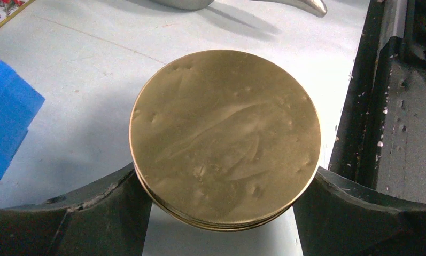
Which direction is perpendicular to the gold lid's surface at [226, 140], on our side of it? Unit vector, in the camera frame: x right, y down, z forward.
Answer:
x=0.01, y=-0.44, z=-0.90
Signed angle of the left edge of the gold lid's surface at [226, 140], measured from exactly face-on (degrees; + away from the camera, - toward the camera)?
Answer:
-4
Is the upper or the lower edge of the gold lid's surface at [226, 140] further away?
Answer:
upper
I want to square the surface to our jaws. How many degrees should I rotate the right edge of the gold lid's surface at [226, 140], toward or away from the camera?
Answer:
turn it toward the camera by 4°
